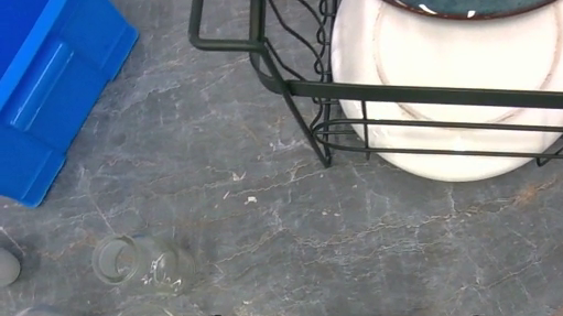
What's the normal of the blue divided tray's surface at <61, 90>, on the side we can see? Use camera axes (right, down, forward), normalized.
(0.86, 0.43, -0.28)
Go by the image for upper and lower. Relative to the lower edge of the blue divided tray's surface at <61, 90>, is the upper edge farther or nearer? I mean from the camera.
Nearer
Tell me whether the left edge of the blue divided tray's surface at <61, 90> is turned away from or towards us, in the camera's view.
Towards
